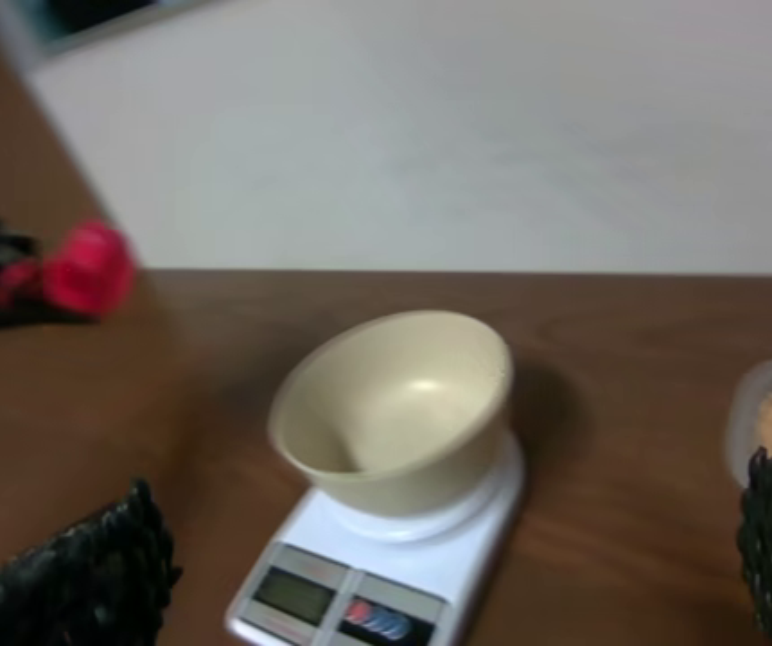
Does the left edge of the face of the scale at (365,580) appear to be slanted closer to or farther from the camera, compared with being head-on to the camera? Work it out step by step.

Normal (right, down, forward): [-0.37, -0.73, -0.57]
Result: farther

